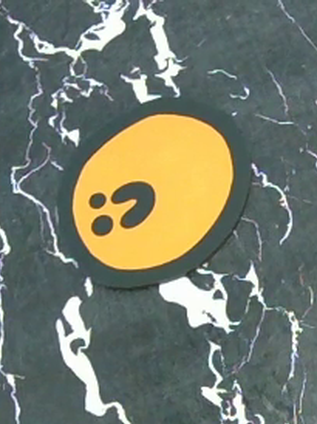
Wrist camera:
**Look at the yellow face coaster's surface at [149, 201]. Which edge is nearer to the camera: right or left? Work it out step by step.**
Normal (right, down, forward): x=-0.32, y=-0.47, z=-0.82
Result: the right edge

